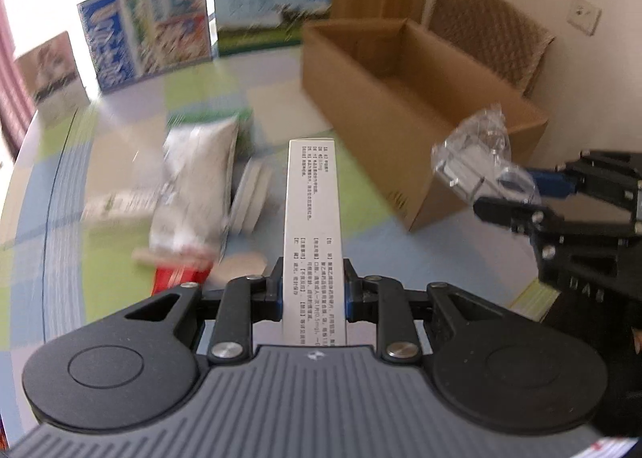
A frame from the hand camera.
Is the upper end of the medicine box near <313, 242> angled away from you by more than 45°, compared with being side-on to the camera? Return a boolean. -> false
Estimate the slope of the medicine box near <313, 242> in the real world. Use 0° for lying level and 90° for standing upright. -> 7°
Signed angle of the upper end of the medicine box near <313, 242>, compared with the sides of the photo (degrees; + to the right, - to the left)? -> 0
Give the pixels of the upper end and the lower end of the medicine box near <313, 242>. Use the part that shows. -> <314, 138> and <313, 345>
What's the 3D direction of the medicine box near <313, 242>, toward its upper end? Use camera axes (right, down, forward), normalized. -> x=-0.01, y=-0.89, z=0.45
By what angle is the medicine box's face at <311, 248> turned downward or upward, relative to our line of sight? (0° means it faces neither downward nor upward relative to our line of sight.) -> 23° up
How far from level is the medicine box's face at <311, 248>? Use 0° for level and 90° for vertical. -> 7°
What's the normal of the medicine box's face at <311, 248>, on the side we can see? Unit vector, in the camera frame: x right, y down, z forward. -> x=0.01, y=-0.45, z=-0.89
